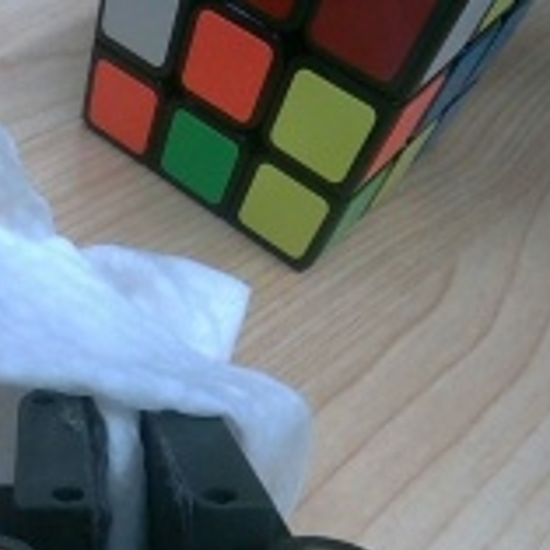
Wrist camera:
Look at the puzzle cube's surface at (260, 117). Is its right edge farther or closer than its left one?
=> closer
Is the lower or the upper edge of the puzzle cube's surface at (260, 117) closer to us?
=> upper
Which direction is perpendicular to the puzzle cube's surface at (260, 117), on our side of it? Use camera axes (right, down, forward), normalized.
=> [-0.46, 0.48, -0.74]
